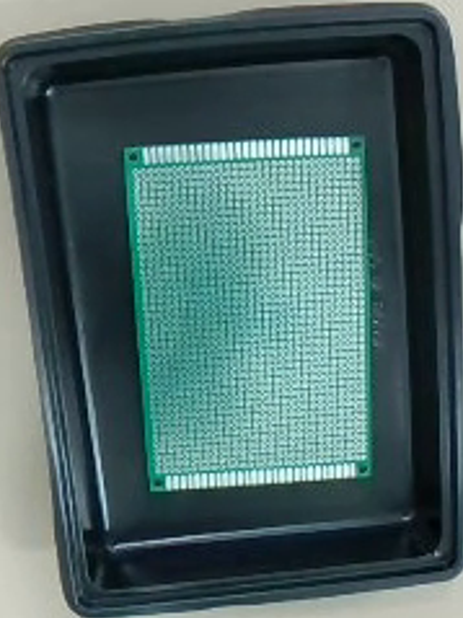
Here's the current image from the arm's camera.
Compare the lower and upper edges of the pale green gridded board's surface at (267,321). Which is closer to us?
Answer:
the upper edge
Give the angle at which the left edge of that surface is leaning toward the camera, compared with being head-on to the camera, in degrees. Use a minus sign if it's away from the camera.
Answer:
6
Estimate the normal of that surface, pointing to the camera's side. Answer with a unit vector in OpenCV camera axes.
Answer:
[0.07, 0.17, -0.98]
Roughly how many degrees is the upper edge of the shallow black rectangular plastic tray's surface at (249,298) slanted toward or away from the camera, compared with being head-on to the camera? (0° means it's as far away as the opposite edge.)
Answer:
9 degrees toward the camera
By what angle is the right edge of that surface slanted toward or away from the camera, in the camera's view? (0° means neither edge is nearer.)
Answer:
5 degrees away from the camera
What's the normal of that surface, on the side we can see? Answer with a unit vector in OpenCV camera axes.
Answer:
[0.07, 0.17, -0.98]
